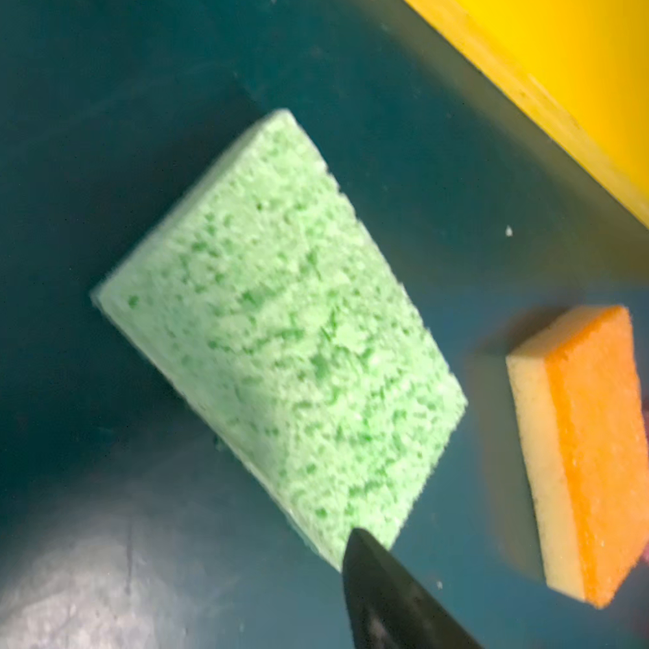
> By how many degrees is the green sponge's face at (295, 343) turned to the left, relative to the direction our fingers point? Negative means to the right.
-25
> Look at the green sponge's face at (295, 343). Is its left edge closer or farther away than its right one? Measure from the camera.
Closer.
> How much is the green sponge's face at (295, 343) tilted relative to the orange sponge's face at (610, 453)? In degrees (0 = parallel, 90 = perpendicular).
1 degree.
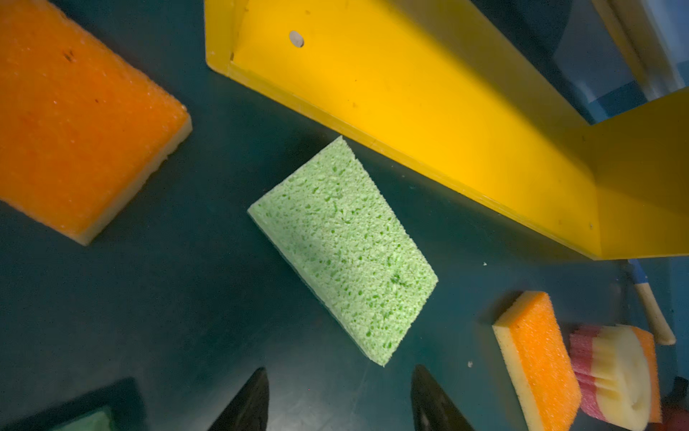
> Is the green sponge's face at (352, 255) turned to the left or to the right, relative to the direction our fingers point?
Right.
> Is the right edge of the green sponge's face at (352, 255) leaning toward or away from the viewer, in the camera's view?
Away.
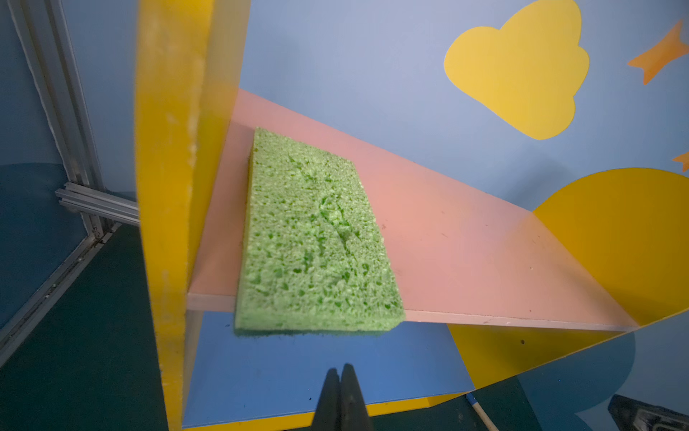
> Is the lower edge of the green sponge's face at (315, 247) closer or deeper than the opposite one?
Closer.
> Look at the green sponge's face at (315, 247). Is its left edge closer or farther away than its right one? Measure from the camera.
Closer.
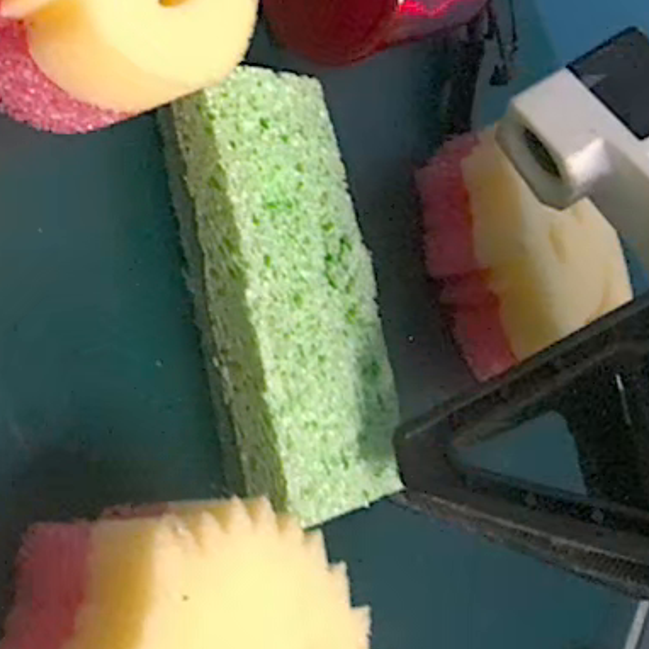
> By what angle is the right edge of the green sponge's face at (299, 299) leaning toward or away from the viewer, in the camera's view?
57 degrees away.
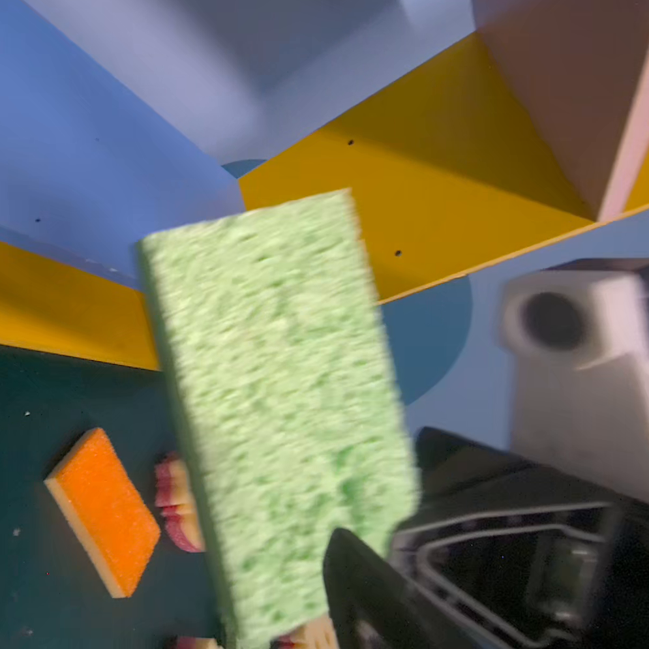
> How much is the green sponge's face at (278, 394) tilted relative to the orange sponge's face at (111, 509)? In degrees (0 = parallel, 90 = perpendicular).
39 degrees.
